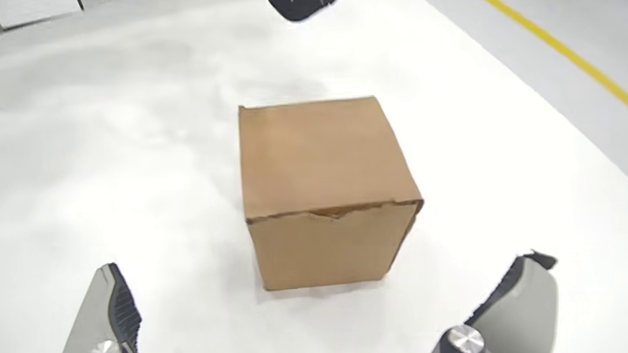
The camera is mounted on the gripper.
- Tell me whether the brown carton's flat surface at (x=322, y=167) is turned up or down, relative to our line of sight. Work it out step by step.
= Normal (right, down, forward): (0.00, -0.66, -0.75)
Result: Up.
